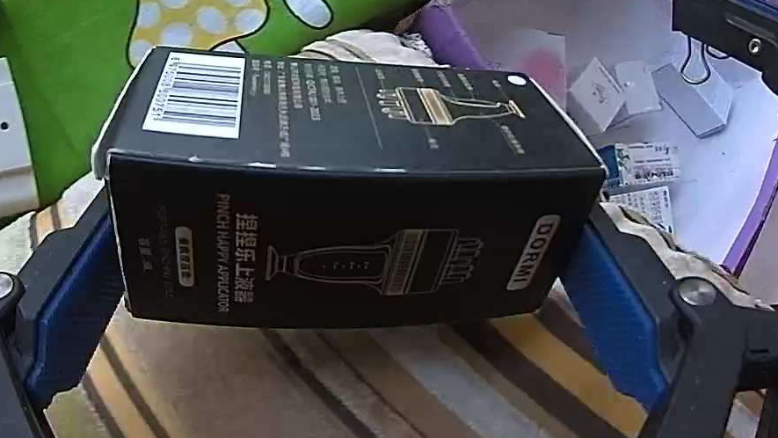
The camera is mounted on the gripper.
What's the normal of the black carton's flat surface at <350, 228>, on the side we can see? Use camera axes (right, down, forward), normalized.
(0.18, 0.66, -0.73)
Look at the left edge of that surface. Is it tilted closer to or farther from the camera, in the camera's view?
closer to the camera
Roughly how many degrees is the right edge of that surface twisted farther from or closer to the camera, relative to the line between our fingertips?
farther from the camera by 6°
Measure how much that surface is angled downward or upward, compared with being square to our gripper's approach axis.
downward by 6°
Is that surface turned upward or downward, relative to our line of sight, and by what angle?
downward by 43°
